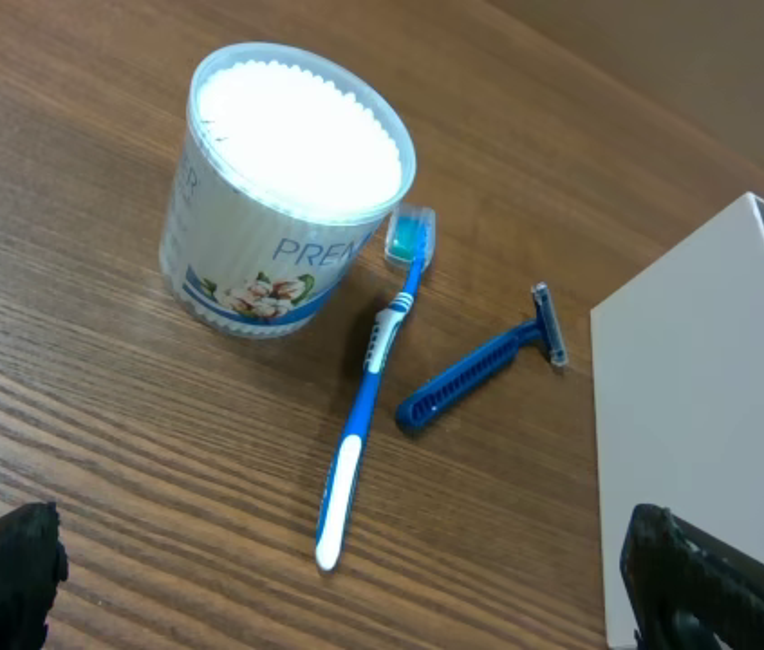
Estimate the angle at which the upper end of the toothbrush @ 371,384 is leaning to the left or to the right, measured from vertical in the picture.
17 deg right
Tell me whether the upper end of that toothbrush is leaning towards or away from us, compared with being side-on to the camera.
Away
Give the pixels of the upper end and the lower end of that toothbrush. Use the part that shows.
424,208 and 314,567
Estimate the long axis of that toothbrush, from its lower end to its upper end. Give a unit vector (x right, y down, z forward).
(0.23, -0.73, 0.64)
